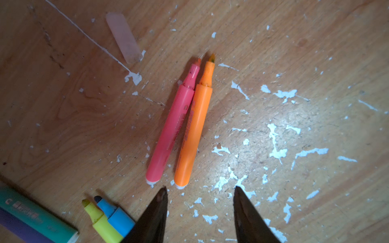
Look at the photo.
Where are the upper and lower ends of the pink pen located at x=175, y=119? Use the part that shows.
x=199, y=58 and x=149, y=184
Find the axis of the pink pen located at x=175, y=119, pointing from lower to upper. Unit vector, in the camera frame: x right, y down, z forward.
[0.41, -0.88, -0.24]
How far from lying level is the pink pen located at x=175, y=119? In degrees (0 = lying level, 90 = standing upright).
1 degree.
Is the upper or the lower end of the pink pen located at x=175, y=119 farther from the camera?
Lower.
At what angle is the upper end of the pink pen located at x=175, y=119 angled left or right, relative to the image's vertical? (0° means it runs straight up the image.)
Right by 22 degrees.
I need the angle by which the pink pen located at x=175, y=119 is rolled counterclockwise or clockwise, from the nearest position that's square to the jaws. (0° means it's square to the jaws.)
Clockwise by 25 degrees.
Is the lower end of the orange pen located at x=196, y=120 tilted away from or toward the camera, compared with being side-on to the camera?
Away.
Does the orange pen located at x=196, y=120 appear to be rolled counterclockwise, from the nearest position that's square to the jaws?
No.
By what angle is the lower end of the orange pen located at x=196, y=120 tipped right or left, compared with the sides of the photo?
Left by 14 degrees.
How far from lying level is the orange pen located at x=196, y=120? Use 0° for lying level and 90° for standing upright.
1 degree.
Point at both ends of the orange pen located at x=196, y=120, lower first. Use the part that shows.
x=179, y=189 and x=212, y=53
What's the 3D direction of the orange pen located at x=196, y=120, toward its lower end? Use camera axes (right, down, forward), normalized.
[-0.25, 0.95, 0.21]
